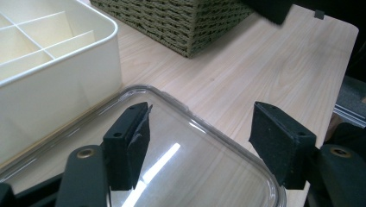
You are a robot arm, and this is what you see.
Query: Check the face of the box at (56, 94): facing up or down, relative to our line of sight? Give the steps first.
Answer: Normal (right, down, forward): x=0.77, y=0.58, z=-0.29
Result: Down
